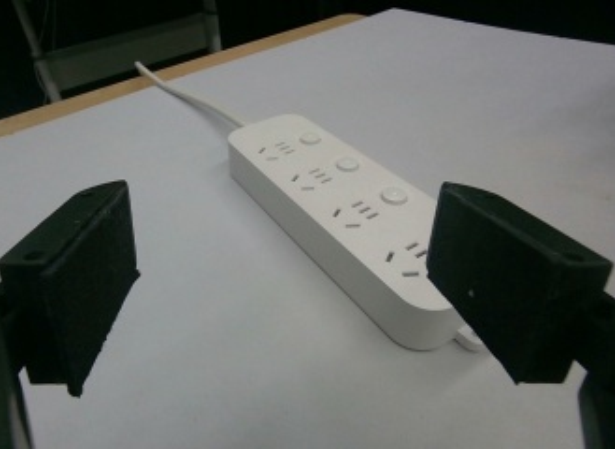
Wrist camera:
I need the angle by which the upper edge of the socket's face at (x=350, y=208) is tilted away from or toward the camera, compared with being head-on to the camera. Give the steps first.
Normal (right, down, forward): (0.01, -0.75, -0.66)
Result: 51° away

